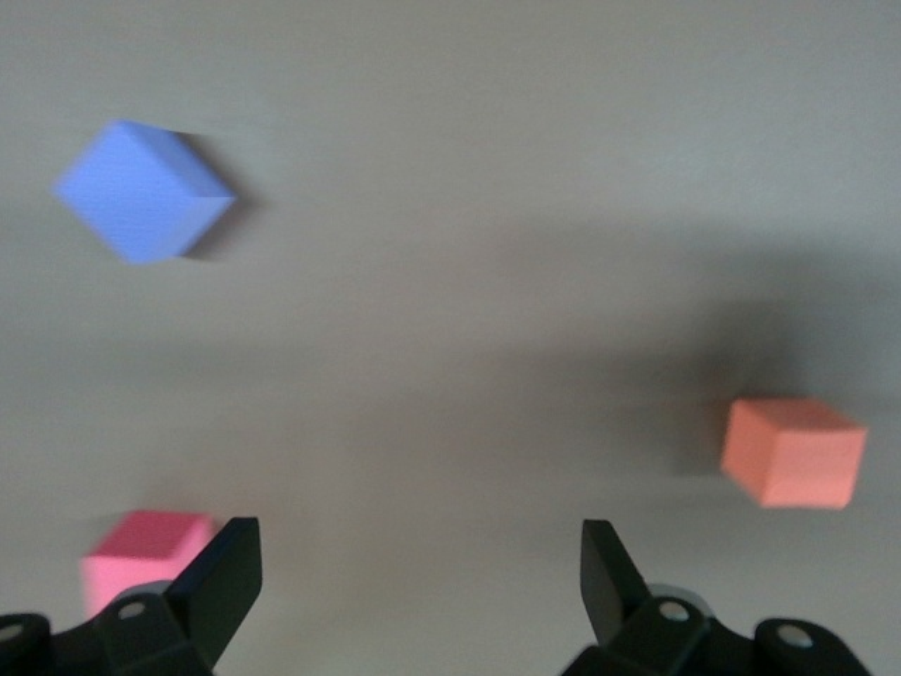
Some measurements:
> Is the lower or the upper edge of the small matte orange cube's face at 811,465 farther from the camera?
Lower.
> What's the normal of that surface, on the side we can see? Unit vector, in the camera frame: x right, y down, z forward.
(-0.01, 0.25, -0.97)
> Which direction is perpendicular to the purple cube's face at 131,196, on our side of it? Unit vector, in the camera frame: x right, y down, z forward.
(0.02, 0.32, -0.95)
